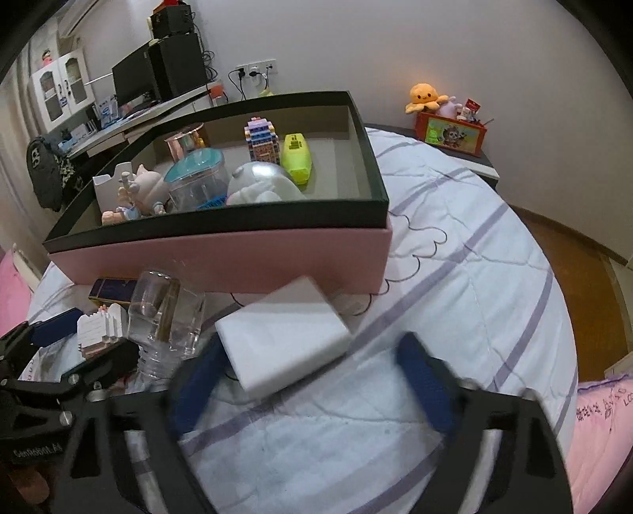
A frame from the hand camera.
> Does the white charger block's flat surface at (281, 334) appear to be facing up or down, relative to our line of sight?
Up.
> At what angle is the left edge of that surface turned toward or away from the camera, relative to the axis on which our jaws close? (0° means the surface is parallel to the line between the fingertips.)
Away from the camera by 4 deg.
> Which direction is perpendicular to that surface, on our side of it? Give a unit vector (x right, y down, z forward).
(-0.06, -0.66, -0.75)
